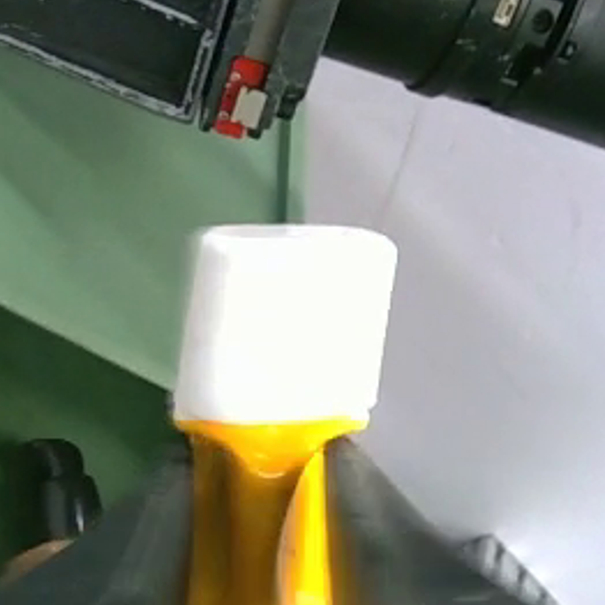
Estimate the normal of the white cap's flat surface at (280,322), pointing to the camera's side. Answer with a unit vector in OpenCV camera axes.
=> (0.18, -0.04, -0.98)
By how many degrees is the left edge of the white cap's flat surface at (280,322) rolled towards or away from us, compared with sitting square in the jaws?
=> 8 degrees towards us
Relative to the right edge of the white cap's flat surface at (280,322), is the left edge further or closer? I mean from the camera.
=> closer
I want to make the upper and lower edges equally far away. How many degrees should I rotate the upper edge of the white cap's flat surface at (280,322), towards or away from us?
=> turn it 1 degree towards us
